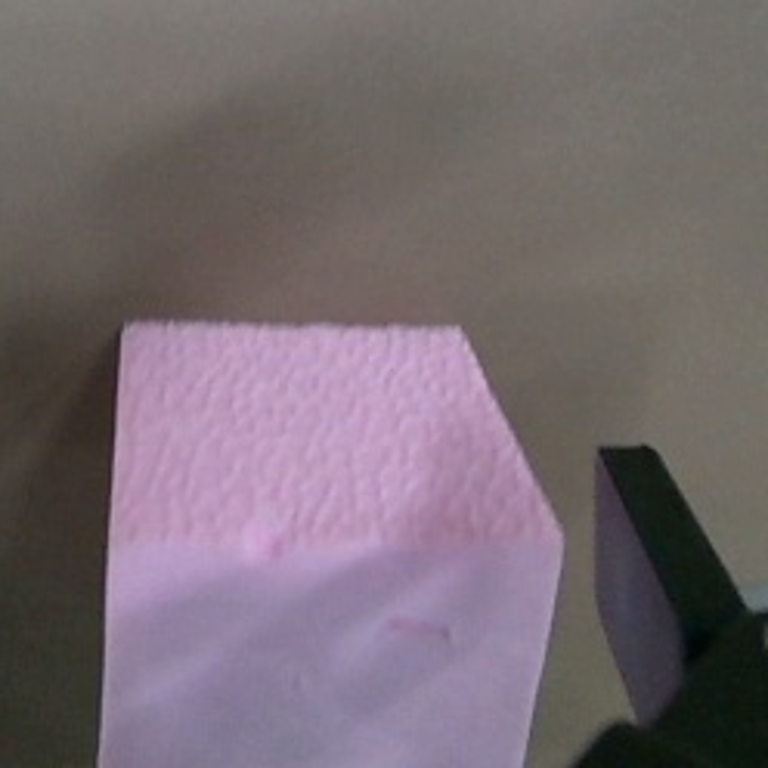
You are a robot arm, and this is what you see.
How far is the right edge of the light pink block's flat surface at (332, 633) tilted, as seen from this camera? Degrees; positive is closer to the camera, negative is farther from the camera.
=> -8
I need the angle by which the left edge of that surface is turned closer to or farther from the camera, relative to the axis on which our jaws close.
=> Closer by 5 deg
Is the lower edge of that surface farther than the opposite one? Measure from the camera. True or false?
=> True
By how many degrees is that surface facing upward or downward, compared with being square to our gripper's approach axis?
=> Down by 6 deg
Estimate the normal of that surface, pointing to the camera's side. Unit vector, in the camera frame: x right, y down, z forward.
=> (0.14, 0.48, -0.86)
